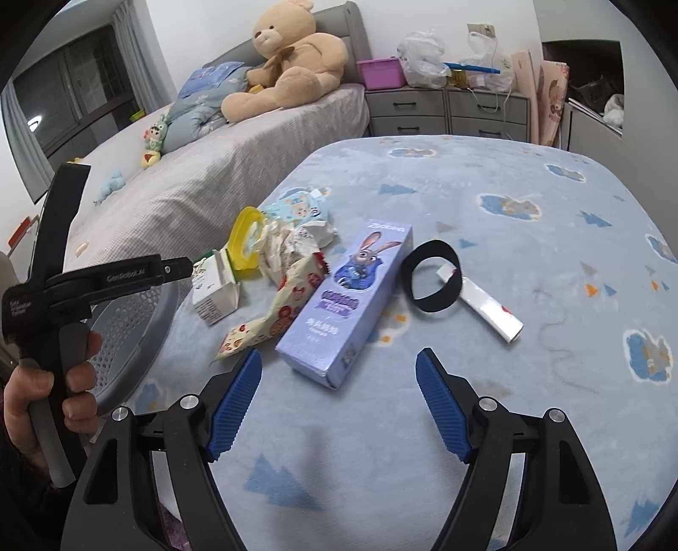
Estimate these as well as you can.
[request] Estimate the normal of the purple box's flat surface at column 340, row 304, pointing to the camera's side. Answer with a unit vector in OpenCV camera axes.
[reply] (-0.22, -0.68, -0.70)
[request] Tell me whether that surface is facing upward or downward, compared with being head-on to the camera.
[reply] Upward
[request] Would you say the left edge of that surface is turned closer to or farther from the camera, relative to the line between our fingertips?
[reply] Farther from the camera
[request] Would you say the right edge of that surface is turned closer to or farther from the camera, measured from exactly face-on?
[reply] Closer to the camera
